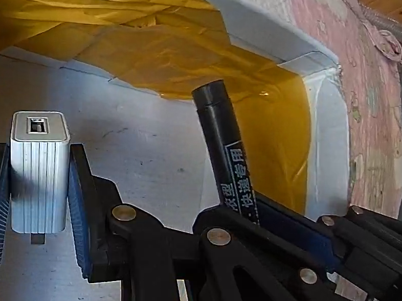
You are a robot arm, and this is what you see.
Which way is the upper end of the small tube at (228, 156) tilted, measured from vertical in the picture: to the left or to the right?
Left
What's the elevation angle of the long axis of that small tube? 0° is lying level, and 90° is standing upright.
6°
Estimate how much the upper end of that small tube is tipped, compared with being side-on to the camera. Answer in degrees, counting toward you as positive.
7
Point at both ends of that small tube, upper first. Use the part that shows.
(206, 84) and (244, 229)
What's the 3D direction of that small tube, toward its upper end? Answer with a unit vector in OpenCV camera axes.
x=-0.30, y=-0.95, z=-0.08
